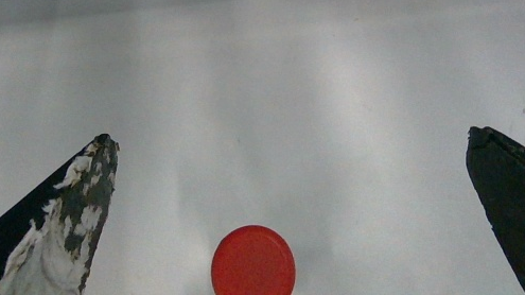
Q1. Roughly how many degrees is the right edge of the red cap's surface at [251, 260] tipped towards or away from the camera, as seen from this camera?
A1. 1° towards the camera.

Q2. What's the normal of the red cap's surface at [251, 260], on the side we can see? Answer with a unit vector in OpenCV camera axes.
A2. [0.00, -0.29, -0.96]

